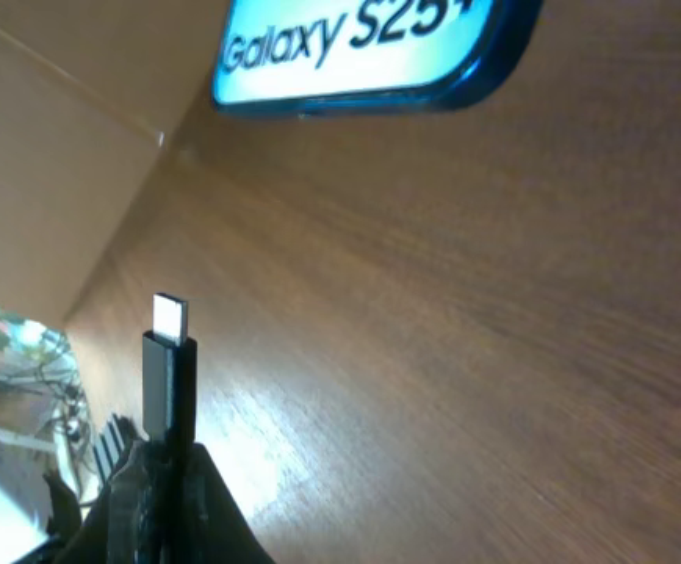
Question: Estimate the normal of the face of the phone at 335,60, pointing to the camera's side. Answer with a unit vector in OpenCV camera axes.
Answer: (-0.67, -0.14, -0.73)

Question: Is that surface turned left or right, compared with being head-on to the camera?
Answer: left

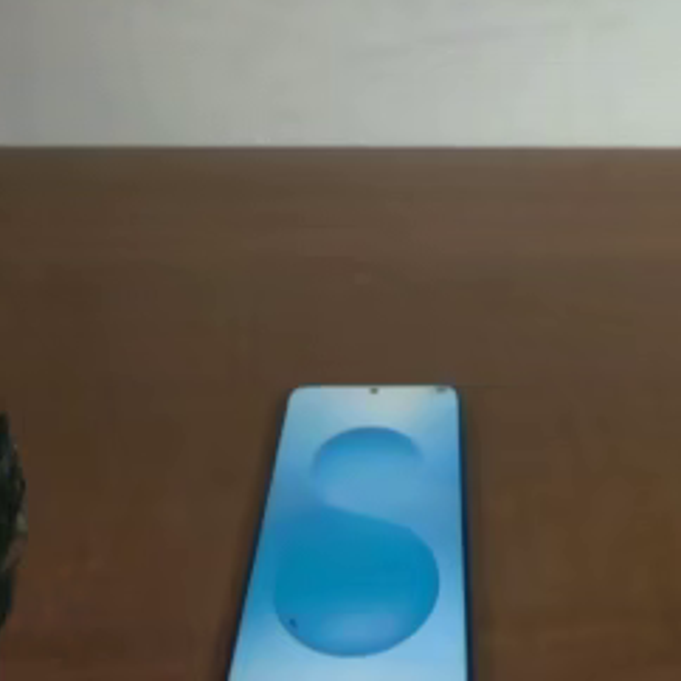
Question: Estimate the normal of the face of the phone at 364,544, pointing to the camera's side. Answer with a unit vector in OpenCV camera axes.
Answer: (-0.04, -0.81, -0.58)

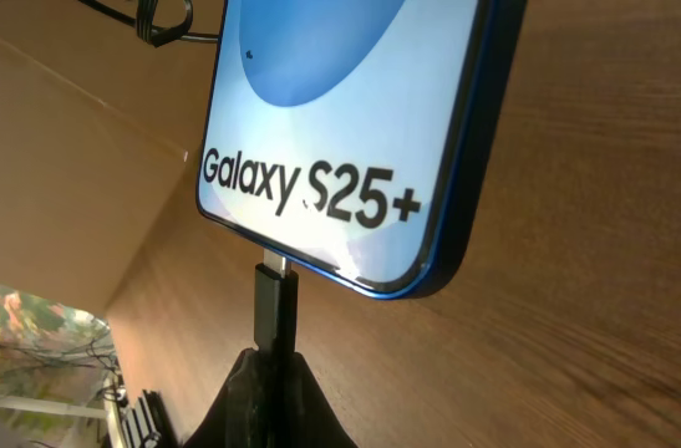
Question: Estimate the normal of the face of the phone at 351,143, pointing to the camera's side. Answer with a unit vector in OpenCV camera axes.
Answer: (-0.67, -0.09, -0.73)

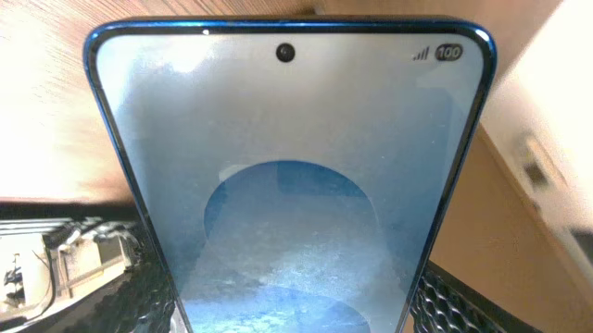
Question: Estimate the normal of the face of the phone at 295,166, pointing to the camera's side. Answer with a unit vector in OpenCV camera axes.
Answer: (-0.01, 0.51, -0.86)

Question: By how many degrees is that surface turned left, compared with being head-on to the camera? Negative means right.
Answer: 1

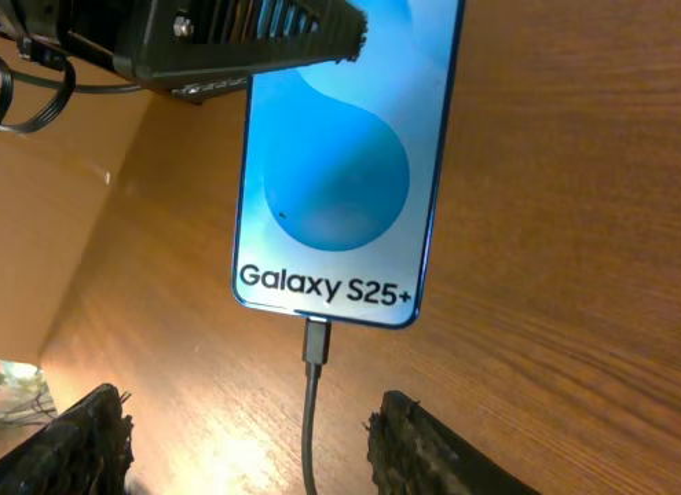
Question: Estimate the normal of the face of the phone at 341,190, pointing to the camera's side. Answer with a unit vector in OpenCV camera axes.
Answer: (-0.08, 0.11, -0.99)

